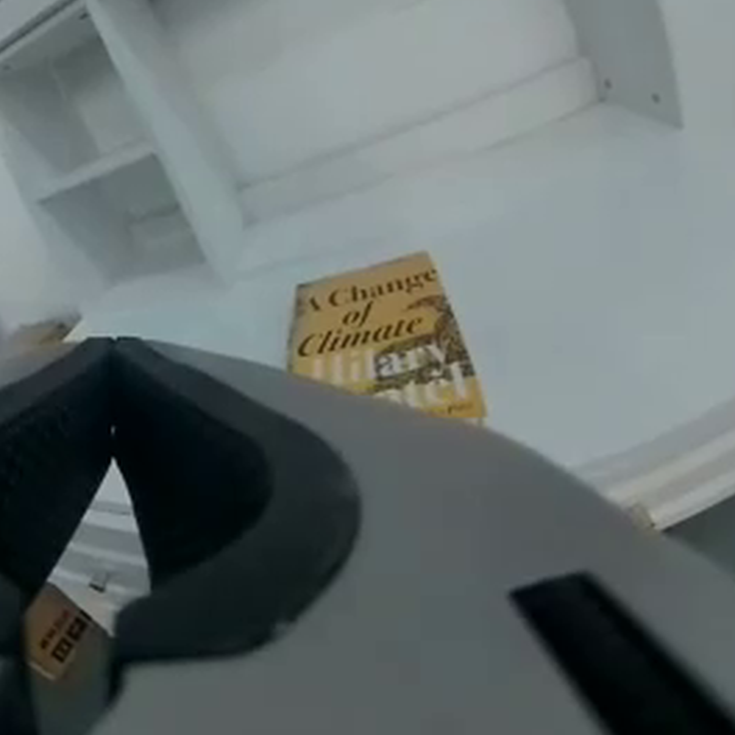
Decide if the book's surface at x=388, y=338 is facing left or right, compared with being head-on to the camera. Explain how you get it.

Normal (right, down, forward): x=-0.21, y=-0.71, z=-0.68
Result: left

